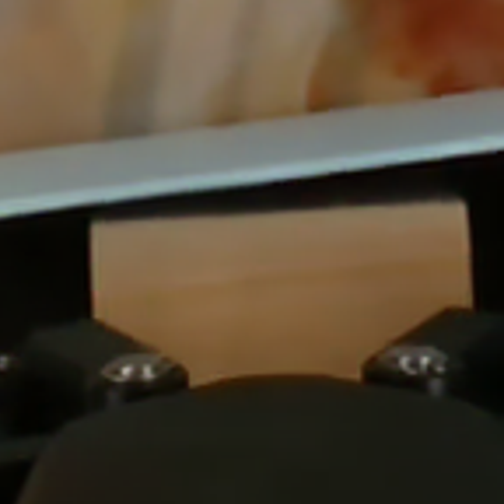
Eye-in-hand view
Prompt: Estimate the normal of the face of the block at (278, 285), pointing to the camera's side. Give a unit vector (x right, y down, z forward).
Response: (0.01, 0.21, -0.98)

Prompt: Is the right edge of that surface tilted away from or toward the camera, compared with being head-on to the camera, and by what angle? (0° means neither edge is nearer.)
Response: 1° away from the camera

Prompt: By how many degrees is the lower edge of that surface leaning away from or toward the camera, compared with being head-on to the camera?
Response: 13° away from the camera

